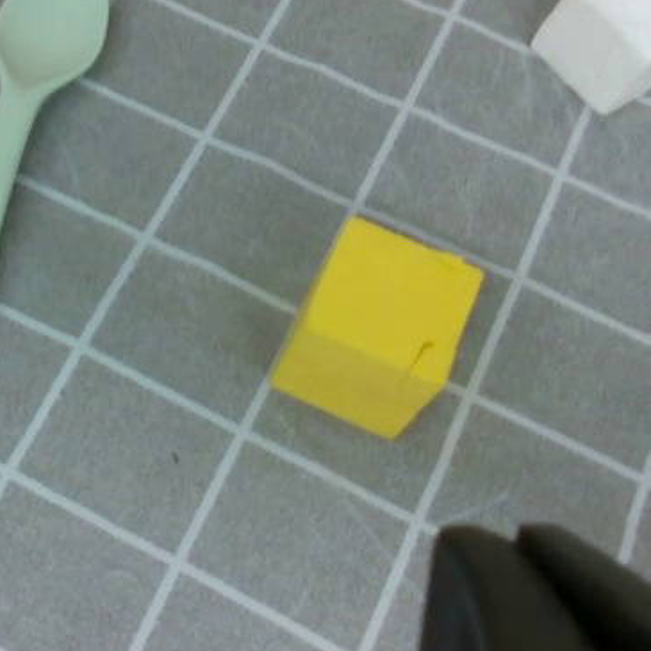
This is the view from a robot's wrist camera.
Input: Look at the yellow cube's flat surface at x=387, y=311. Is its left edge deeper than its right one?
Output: no
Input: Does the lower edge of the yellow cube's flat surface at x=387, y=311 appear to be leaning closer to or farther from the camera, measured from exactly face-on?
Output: closer
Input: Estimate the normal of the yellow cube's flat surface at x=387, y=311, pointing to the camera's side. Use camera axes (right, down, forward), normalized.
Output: [0.27, -0.41, -0.87]
